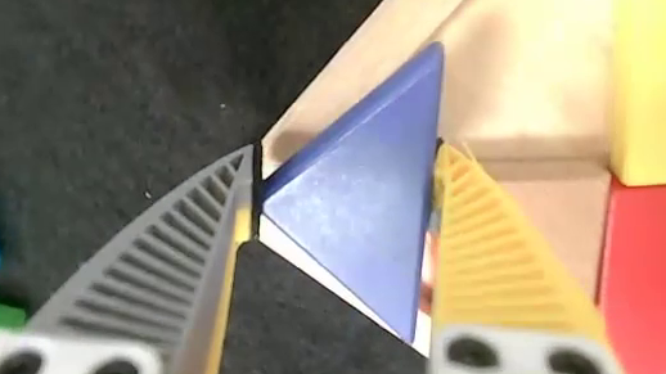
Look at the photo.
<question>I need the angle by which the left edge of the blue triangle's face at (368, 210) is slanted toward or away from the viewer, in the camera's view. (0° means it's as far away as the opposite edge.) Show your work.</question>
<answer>Normal (right, down, forward): [0.01, 0.51, -0.86]
Result: 4° toward the viewer</answer>
